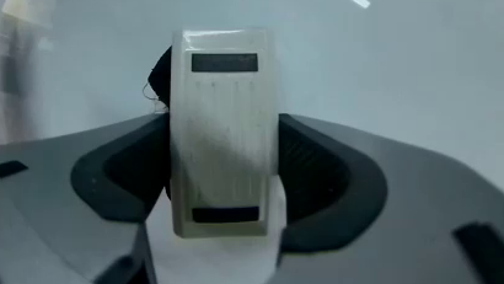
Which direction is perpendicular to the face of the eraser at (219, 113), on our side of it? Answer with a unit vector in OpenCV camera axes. [0.09, 0.40, -0.91]
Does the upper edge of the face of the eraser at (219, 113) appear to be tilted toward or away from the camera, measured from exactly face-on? Toward.
